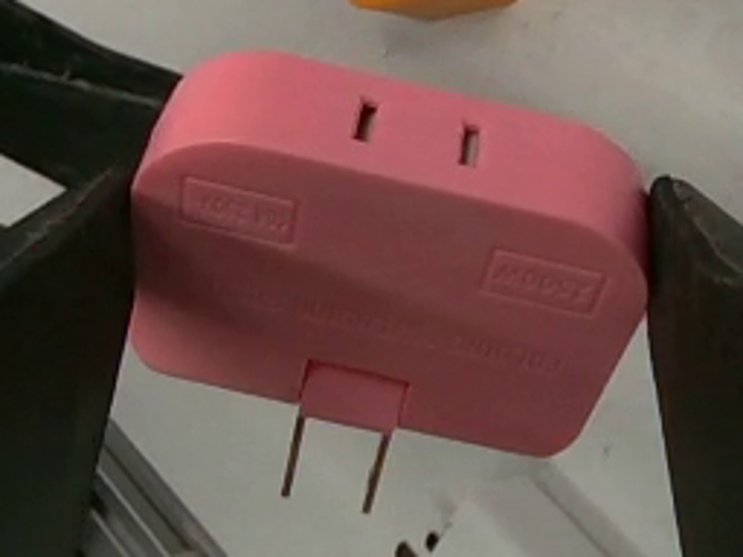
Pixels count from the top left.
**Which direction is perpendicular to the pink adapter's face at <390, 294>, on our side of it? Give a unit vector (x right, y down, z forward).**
(-0.14, 0.77, -0.62)

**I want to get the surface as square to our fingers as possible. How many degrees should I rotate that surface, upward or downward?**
turn it down by 10 degrees

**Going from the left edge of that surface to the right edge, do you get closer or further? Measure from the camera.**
closer

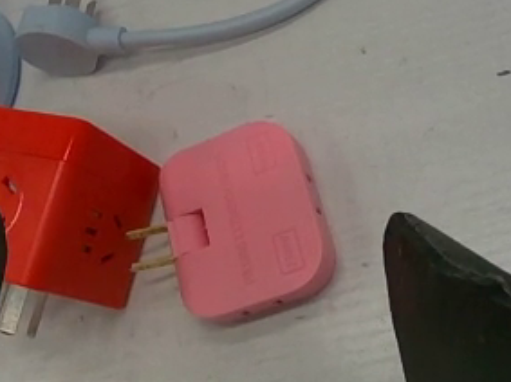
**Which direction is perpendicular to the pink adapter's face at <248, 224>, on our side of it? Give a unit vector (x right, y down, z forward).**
(-0.36, -0.26, -0.90)

